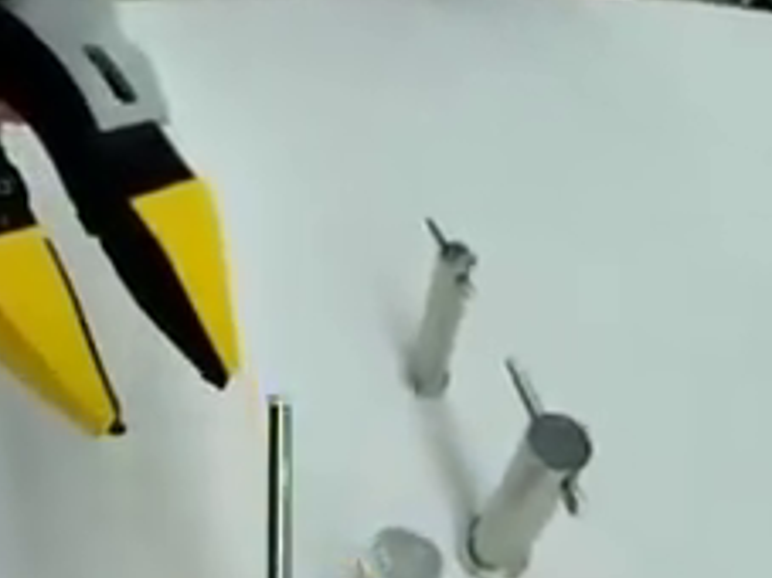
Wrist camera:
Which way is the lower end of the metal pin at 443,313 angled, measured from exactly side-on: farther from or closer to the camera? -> farther
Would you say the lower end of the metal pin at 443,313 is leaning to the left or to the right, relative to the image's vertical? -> left
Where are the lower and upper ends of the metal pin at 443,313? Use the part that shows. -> 420,396 and 463,229
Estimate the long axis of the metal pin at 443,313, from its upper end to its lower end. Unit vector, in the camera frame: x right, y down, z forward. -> [-0.13, 0.73, 0.67]
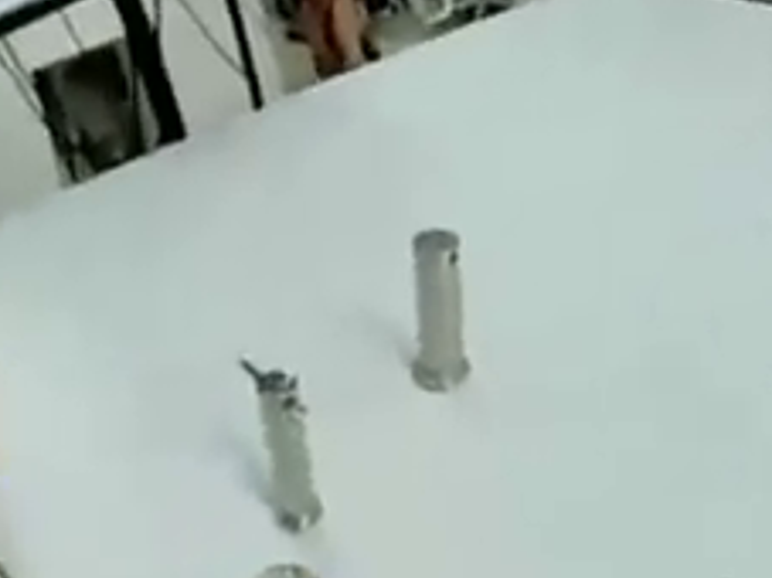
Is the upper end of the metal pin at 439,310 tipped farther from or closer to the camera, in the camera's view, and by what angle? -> 33 degrees closer
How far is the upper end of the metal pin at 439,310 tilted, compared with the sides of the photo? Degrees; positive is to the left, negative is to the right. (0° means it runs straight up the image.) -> 3
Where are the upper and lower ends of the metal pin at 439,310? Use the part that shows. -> 433,232 and 442,389
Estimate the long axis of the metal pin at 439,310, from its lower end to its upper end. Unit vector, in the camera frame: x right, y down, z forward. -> [-0.10, -0.86, -0.51]
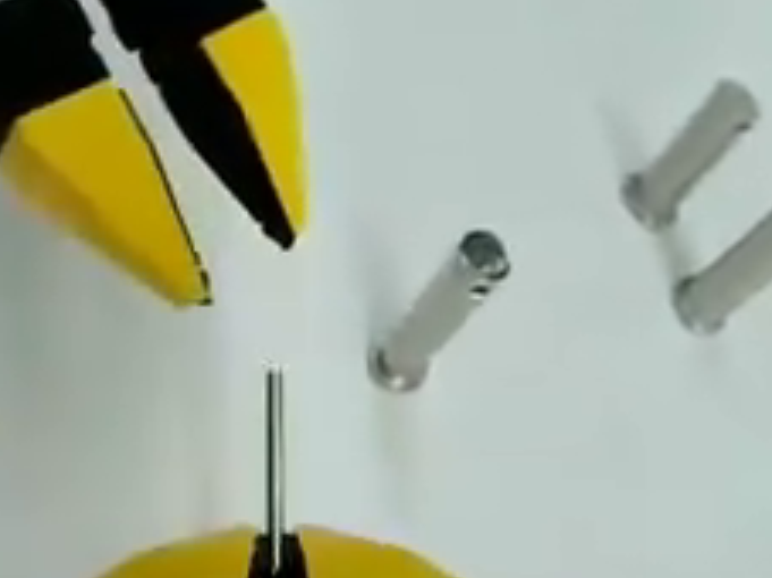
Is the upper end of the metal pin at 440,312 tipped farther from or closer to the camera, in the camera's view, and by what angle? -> 57 degrees closer
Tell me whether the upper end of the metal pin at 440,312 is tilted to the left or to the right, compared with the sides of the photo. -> right
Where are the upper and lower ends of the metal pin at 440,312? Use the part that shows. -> 498,239 and 379,383
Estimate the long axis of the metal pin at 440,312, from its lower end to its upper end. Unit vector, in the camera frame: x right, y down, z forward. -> [0.30, -0.47, -0.83]
